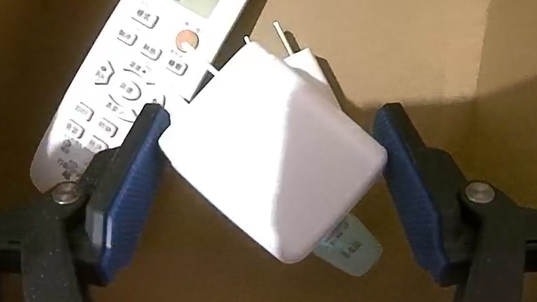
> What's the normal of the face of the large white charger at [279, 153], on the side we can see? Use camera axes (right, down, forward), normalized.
x=-0.04, y=0.05, z=-1.00
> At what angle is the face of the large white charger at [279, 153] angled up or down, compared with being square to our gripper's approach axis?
32 deg up
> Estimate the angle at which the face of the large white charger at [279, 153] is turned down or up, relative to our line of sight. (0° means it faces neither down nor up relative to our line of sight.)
3 deg down
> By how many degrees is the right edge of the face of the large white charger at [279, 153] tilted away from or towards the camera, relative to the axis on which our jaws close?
2 deg towards
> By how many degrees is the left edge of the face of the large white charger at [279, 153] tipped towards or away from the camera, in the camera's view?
1 deg away
